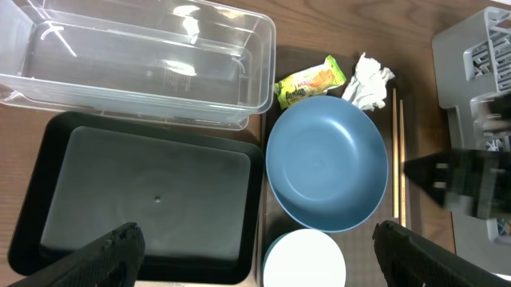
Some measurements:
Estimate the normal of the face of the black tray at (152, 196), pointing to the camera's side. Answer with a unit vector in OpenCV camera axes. (0.27, -0.17, -0.95)
